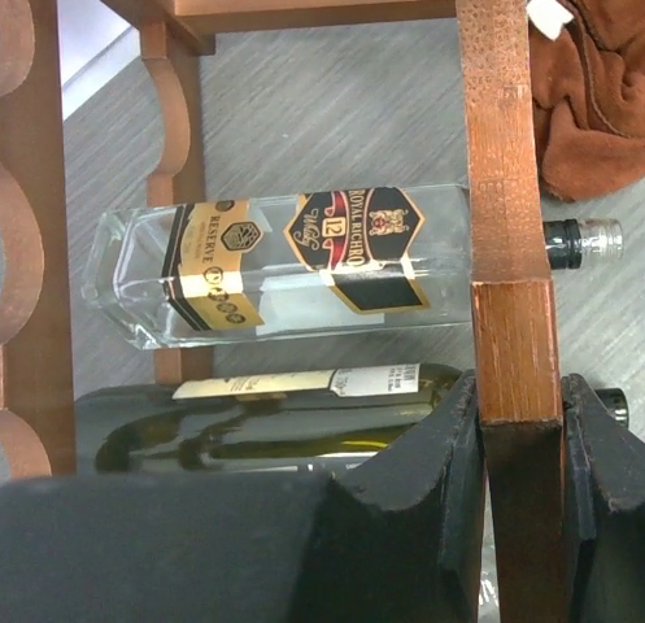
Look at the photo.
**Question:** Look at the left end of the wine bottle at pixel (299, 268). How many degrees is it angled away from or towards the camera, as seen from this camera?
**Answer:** Away by 24°

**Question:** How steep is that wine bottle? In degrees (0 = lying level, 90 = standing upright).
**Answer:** 0°

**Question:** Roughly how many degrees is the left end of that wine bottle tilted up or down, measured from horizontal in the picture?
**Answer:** Down by 6°

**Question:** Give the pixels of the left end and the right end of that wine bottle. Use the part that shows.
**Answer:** (83, 291) and (472, 249)

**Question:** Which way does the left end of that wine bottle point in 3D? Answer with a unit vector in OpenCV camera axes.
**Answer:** (-0.93, 0.11, 0.34)

